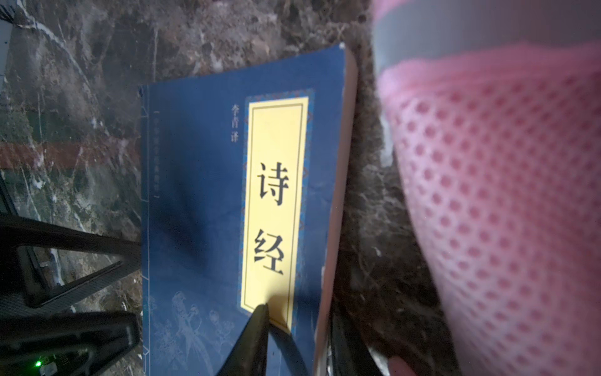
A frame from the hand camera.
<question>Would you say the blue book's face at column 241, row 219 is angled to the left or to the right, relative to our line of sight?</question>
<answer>To the left.</answer>
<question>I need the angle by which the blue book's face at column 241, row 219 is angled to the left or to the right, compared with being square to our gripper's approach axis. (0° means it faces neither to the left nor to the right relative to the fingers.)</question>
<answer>To the left by 31°.</answer>
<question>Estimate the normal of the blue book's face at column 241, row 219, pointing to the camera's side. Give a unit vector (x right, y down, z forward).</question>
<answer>x=-0.46, y=0.03, z=-0.89</answer>
